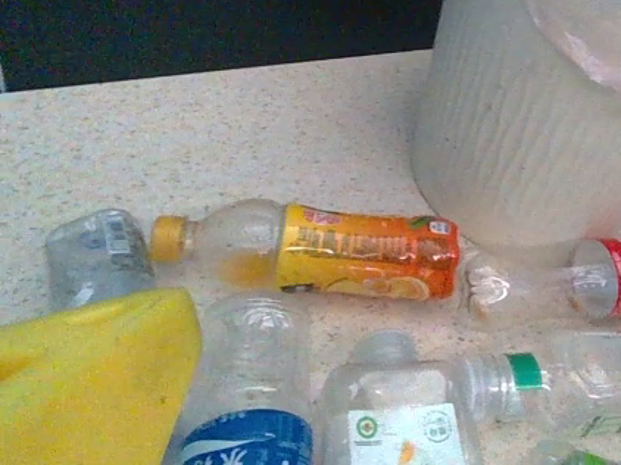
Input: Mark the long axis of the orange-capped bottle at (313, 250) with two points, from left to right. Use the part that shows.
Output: (152, 230) and (457, 267)
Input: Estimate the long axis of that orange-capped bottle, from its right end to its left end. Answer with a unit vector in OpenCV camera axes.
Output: [-0.99, -0.15, 0.06]
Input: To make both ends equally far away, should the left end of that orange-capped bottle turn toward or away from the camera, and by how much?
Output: Turn it 3 deg toward the camera.
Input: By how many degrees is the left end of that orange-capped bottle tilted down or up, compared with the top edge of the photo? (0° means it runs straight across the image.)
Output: 7 deg up.
